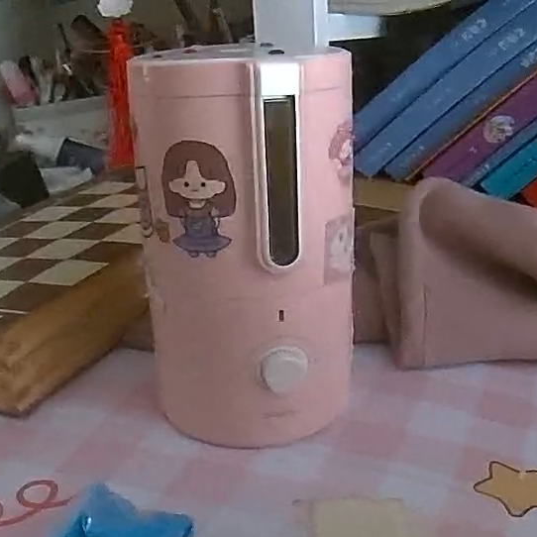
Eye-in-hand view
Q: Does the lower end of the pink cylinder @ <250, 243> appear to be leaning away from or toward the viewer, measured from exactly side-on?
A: away
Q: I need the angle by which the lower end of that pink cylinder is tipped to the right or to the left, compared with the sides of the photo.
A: right by 3°
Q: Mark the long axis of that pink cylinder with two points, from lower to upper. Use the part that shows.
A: <259, 446> and <241, 44>
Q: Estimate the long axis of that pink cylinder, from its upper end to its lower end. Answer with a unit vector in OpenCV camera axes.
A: (0.02, 0.93, 0.38)
